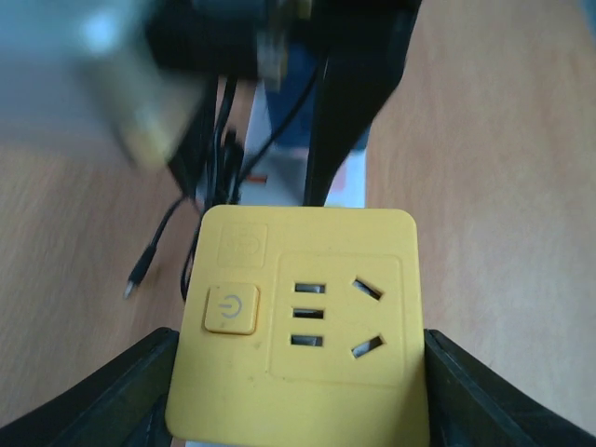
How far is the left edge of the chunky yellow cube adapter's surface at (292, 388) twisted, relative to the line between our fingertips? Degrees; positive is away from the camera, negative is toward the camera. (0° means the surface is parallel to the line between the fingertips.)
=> 3
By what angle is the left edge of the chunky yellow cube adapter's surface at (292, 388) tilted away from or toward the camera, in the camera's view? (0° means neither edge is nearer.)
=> 3 deg away from the camera
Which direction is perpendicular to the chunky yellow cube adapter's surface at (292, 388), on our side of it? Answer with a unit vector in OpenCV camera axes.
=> x=-0.05, y=-0.39, z=-0.92
